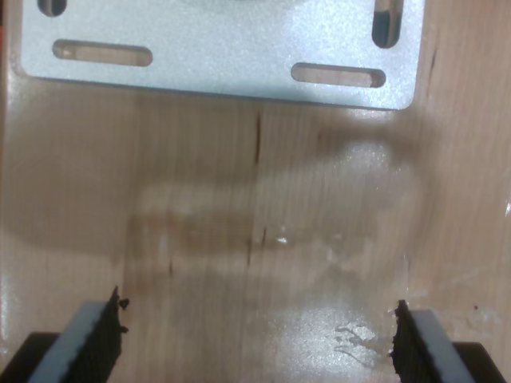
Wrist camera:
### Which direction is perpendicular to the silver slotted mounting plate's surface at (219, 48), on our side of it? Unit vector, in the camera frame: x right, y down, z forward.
[0.04, 0.19, -0.98]

